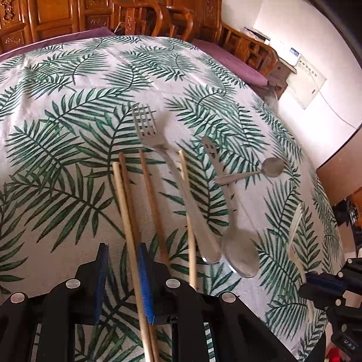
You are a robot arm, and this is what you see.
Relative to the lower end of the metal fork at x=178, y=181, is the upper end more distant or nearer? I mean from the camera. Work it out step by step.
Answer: Ends: upper x=132, y=103; lower x=215, y=263
Axis, lower to upper (right, down, forward): [-0.43, -0.82, 0.38]
Result: More distant.
